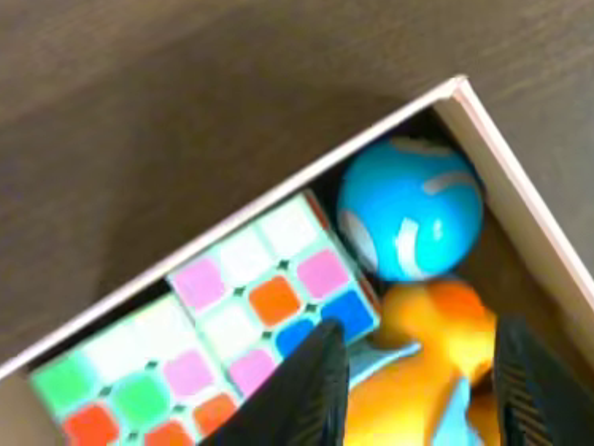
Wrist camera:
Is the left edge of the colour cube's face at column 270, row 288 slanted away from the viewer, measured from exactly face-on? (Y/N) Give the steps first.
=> Normal (right, down, forward): x=-0.18, y=0.12, z=-0.98
Result: Y
